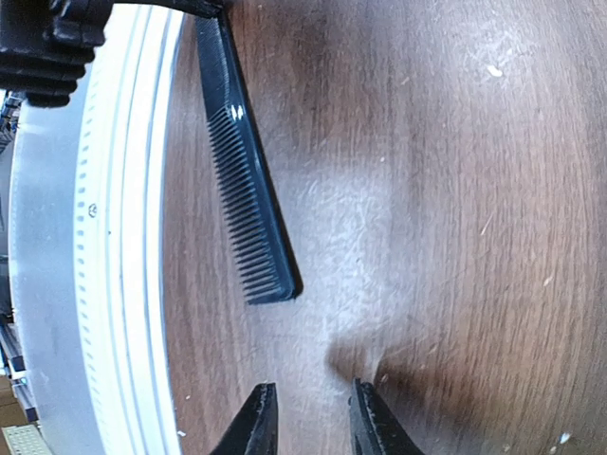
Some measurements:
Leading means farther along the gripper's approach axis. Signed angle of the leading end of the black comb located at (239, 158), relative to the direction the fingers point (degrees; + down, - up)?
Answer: -58
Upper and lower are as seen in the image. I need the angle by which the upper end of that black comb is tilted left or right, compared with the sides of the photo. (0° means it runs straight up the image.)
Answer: Left by 13 degrees.
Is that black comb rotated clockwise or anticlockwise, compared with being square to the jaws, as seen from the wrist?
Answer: Anticlockwise.
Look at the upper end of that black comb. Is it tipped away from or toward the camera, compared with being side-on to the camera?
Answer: Away.
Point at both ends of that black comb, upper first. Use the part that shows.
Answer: (210, 12) and (275, 302)
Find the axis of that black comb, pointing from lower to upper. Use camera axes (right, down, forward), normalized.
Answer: [-0.27, -0.95, 0.15]
